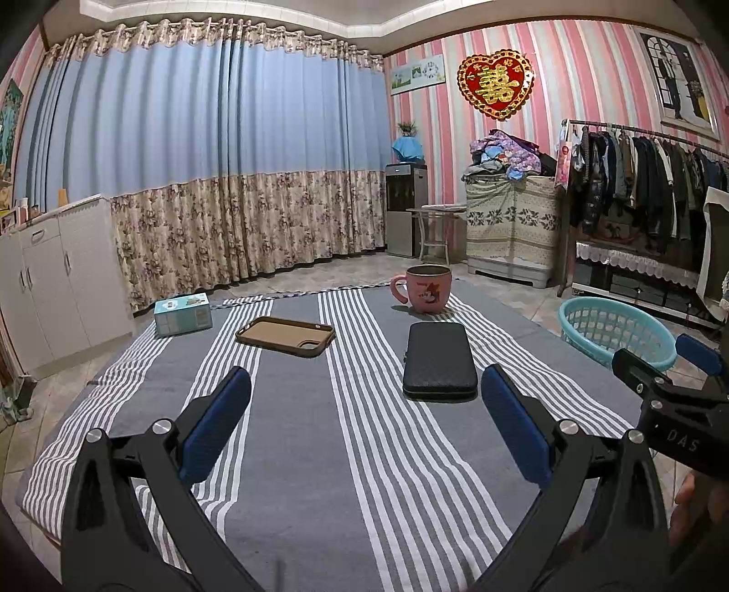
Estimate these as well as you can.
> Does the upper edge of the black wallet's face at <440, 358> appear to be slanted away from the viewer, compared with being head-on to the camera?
yes
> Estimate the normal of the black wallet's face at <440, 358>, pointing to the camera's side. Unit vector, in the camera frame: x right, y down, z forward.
[-0.05, -0.94, -0.35]
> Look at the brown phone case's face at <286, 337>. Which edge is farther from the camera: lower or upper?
upper
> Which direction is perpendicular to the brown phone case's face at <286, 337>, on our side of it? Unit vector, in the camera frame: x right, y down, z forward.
[-0.05, -0.94, -0.34]
